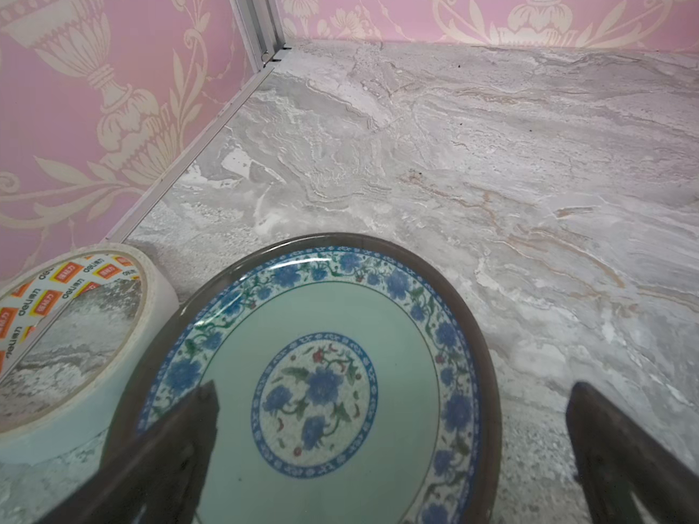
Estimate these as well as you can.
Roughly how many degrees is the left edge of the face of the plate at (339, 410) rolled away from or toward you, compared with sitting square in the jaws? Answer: away by 5 deg
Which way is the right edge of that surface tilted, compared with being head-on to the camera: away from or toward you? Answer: toward
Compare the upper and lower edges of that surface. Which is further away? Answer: upper
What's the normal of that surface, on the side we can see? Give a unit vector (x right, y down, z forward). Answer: (-0.18, -0.57, -0.80)
